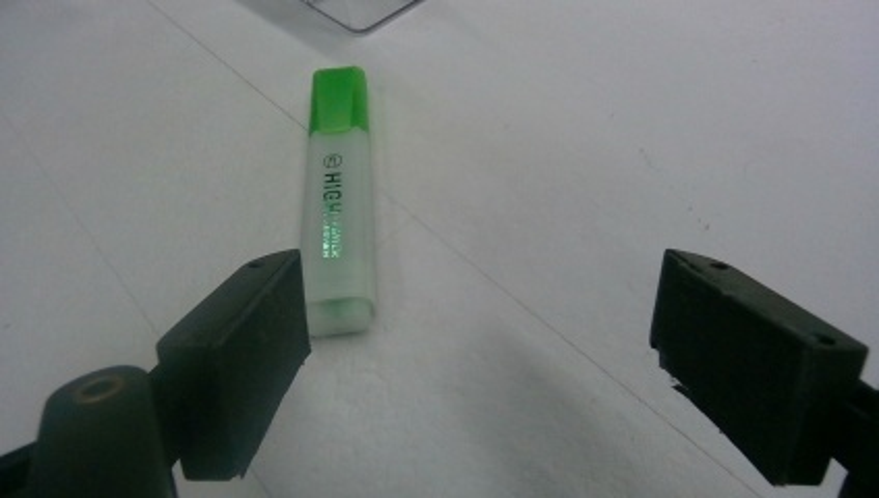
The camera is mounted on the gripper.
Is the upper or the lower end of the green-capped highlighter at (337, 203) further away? upper
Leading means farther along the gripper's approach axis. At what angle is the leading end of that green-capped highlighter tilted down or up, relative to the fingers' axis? up by 41°
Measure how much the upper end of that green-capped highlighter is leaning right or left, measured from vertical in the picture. right by 1°
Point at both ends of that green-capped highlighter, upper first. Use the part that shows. (339, 66) and (336, 334)
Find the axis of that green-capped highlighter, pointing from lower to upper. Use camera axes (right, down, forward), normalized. [-0.11, -0.85, 0.52]
